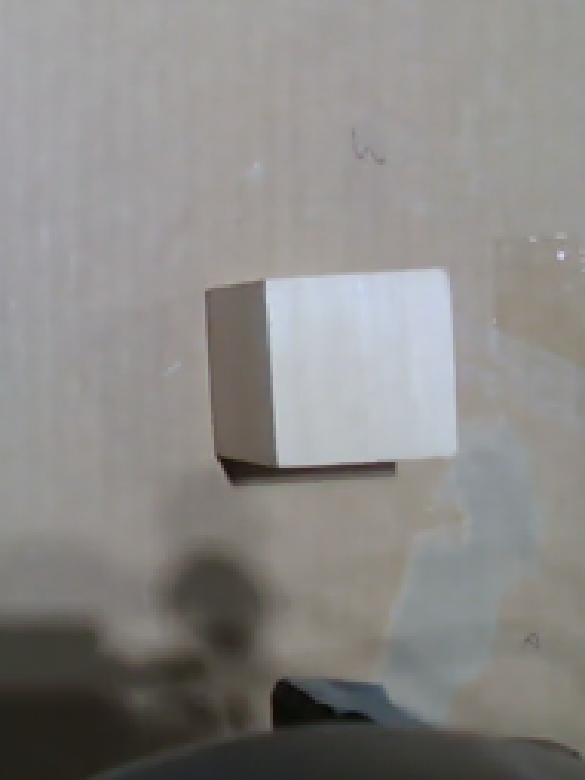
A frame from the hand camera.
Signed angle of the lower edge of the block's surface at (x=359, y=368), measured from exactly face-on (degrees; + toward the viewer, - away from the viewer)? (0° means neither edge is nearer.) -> 0
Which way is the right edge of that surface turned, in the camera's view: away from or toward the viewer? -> Away from the viewer
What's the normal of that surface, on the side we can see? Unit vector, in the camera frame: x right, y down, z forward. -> x=0.35, y=0.02, z=-0.94
